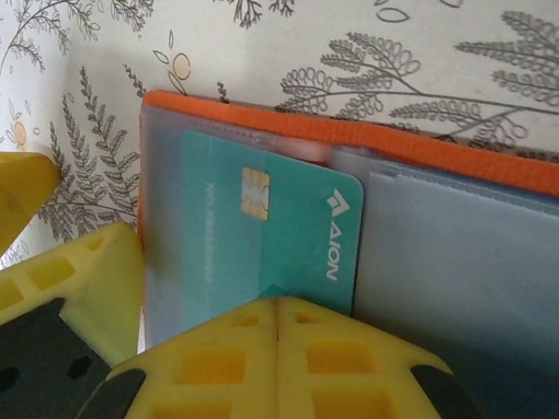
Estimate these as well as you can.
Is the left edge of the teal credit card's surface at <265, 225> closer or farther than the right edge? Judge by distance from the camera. farther
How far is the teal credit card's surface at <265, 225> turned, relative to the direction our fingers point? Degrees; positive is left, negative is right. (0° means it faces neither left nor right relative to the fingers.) 41
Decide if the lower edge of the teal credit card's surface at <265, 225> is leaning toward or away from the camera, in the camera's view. away
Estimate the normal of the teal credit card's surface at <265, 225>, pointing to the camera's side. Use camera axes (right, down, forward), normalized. [-0.63, 0.25, -0.73]
